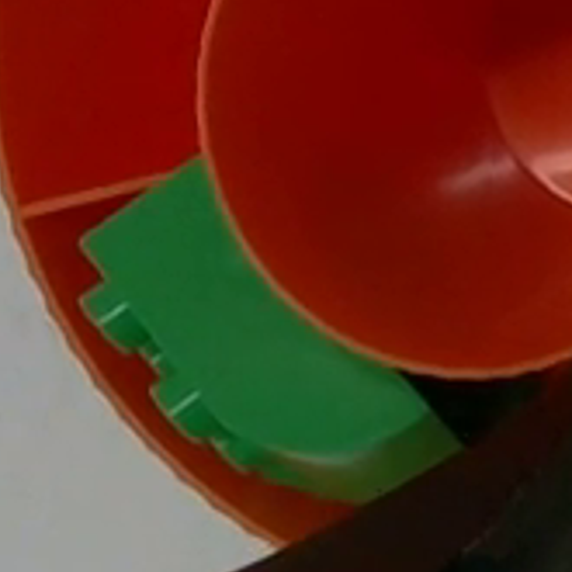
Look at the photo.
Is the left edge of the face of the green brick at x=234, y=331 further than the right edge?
yes
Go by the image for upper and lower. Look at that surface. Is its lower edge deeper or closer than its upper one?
closer
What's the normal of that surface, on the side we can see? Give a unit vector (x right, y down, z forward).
x=-0.35, y=-0.22, z=-0.91
